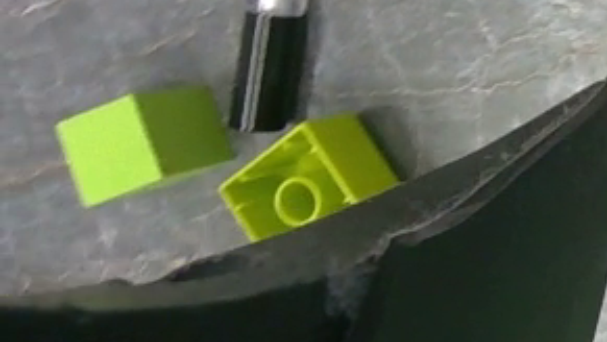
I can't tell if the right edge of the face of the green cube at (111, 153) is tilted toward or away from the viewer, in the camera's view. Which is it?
toward the viewer

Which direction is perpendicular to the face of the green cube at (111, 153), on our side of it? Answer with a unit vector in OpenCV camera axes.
[-0.64, 0.17, -0.75]

